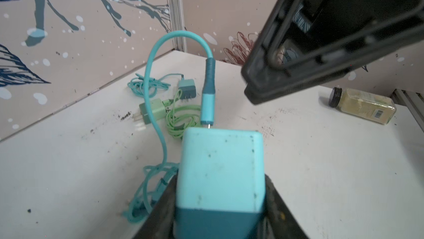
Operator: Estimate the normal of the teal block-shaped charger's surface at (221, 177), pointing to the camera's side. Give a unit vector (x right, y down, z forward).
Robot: [-0.02, -0.20, -0.98]
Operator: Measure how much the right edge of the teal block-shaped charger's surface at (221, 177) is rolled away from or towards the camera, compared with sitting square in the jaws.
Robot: 0 degrees
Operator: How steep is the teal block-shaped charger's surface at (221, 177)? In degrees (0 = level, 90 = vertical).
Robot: 36 degrees
